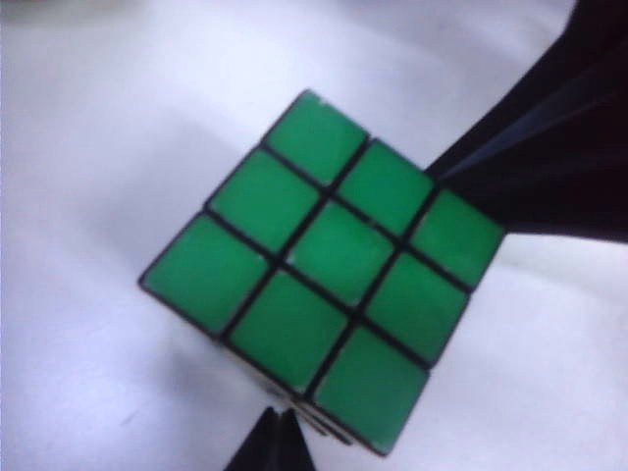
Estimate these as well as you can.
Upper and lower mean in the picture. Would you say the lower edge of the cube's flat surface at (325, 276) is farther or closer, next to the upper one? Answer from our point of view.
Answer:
Closer
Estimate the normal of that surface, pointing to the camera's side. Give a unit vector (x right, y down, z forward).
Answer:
(0.19, -0.31, -0.93)
